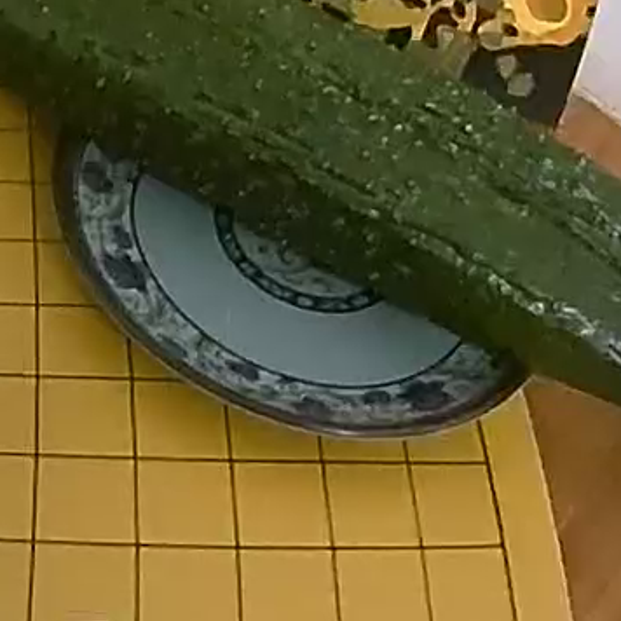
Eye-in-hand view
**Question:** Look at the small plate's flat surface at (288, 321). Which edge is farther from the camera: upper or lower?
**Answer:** upper

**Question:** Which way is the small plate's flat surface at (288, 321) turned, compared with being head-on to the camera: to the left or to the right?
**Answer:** right

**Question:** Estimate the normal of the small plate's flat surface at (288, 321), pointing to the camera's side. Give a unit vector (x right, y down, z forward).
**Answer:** x=0.24, y=-0.66, z=-0.71

